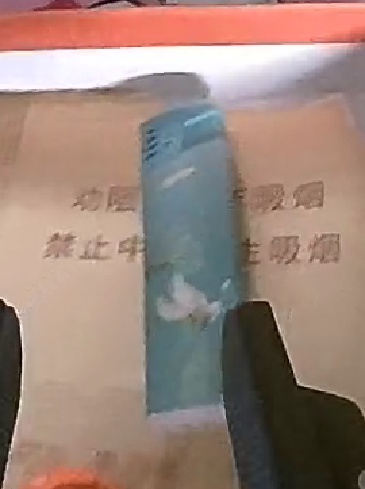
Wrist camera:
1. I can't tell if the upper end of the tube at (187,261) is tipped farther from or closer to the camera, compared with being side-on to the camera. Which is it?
farther
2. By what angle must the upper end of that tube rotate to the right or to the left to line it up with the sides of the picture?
0°
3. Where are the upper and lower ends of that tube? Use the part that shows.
(187,99) and (185,422)
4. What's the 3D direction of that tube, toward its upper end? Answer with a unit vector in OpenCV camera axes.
[0.01, -0.87, 0.50]
